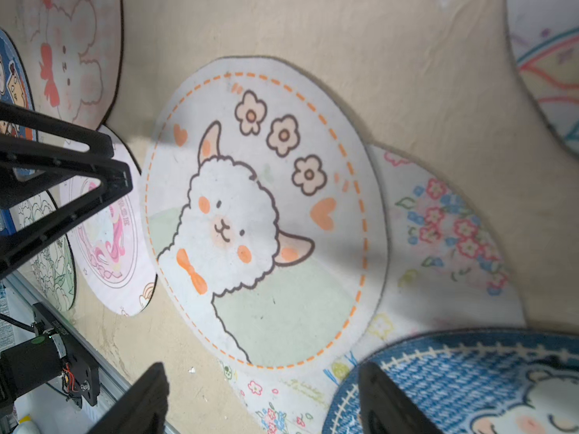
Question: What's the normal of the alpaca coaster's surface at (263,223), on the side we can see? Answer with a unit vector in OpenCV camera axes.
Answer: x=-0.48, y=0.15, z=-0.86

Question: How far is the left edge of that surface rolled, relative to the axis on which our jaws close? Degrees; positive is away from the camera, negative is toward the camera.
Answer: 34

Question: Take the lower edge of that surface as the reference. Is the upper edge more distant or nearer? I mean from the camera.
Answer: Nearer.

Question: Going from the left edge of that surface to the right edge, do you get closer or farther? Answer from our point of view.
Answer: Closer.

